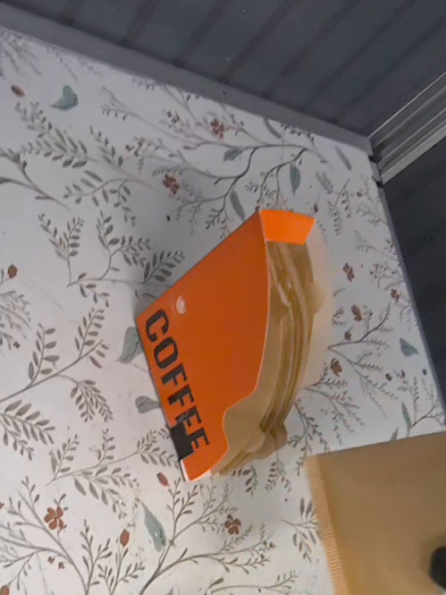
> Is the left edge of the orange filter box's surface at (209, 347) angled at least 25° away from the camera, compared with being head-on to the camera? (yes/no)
Yes
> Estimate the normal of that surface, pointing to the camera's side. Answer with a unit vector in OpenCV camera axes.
x=-0.65, y=0.02, z=-0.76
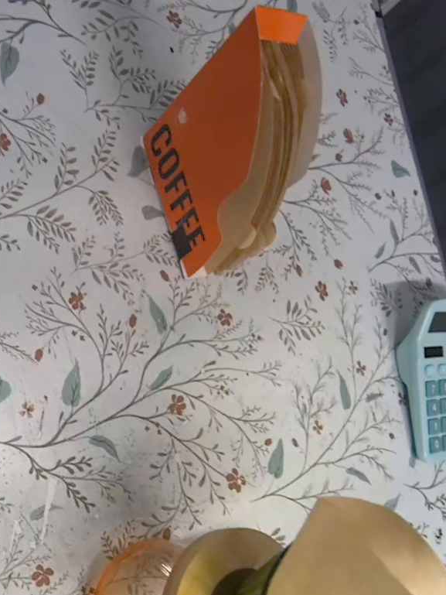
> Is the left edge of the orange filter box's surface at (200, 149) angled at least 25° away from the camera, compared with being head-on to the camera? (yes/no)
Yes
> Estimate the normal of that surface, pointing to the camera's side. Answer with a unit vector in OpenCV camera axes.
x=-0.64, y=0.13, z=-0.76
